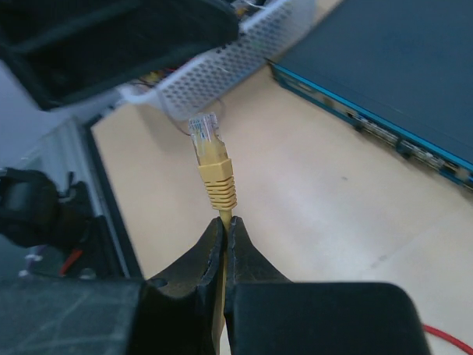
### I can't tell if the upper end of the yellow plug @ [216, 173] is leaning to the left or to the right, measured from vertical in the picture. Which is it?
Left

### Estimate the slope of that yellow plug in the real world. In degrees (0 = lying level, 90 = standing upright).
41°

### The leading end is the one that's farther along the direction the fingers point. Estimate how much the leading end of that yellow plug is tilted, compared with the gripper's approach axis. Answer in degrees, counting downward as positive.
-52

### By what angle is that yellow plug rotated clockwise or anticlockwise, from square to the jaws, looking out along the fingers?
15° anticlockwise

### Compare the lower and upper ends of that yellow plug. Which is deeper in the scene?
Lower

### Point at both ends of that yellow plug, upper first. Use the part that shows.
[201, 114] and [230, 231]

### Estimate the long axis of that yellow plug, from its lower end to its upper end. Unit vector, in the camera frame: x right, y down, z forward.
x=-0.22, y=-0.96, z=-0.18

